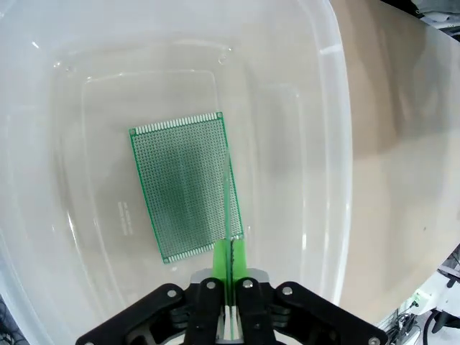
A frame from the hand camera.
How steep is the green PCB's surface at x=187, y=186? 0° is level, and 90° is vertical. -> 1 deg
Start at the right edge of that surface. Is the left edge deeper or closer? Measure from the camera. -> Closer
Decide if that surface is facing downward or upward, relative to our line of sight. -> Down
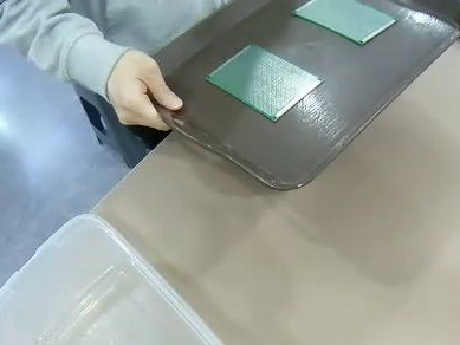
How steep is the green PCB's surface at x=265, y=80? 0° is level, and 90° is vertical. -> 6 deg
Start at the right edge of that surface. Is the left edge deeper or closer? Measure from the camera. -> Deeper
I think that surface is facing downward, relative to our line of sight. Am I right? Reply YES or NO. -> NO
